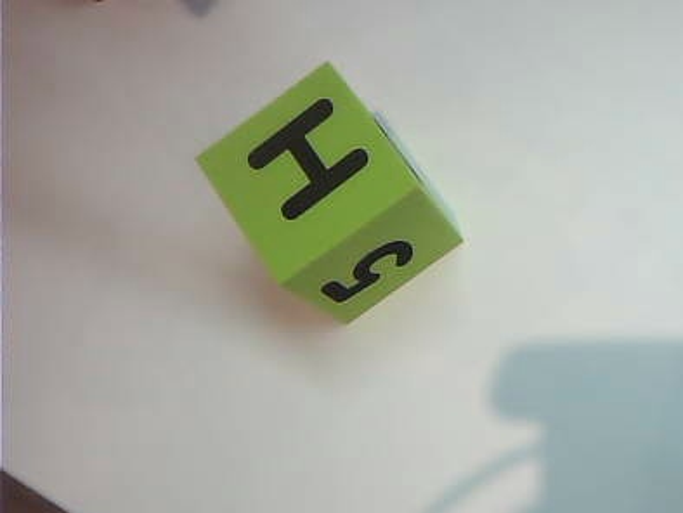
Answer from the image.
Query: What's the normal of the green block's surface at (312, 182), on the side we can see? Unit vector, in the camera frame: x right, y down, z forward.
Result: [-0.39, -0.30, -0.87]
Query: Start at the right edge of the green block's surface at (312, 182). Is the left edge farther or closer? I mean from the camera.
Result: farther
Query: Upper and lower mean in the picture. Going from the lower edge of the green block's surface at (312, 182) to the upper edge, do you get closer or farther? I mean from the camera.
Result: farther
